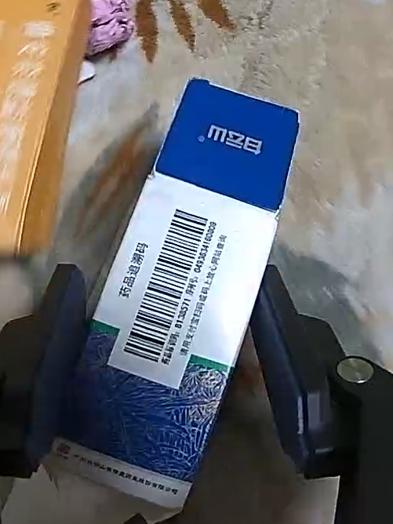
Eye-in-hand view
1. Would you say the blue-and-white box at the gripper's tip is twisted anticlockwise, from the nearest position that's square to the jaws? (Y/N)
N
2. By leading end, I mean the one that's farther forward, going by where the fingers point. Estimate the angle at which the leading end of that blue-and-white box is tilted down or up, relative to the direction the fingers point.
Up by 50°.
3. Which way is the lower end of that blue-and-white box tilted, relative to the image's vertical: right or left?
Left.
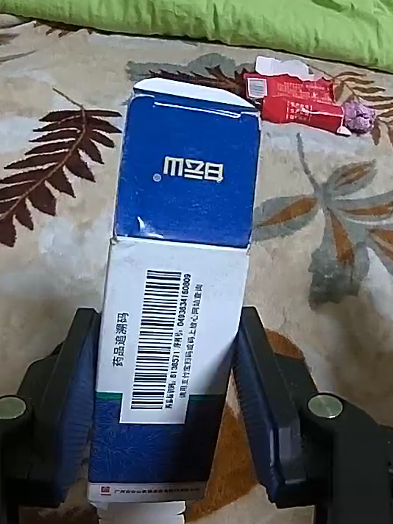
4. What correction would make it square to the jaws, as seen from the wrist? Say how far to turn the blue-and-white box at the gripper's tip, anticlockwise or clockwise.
Turn it anticlockwise by 6°.
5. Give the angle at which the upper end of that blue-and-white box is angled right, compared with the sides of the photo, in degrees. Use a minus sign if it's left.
6
